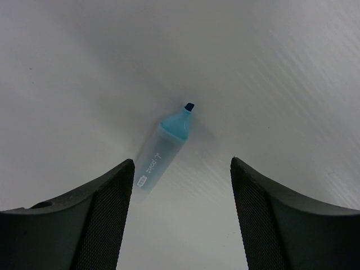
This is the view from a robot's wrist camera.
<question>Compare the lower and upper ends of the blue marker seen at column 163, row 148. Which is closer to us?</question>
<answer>upper</answer>
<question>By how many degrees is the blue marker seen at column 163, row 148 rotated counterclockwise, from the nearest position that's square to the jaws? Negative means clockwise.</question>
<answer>-31</answer>
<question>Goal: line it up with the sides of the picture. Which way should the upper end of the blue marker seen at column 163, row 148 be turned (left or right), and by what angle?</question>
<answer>turn it left by 31 degrees</answer>
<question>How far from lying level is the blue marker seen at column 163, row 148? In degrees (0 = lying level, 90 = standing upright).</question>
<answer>2 degrees</answer>
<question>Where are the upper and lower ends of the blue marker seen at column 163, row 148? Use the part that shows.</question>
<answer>column 190, row 102 and column 134, row 196</answer>
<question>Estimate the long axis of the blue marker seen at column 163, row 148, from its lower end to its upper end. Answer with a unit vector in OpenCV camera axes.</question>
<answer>x=0.48, y=-0.77, z=-0.43</answer>
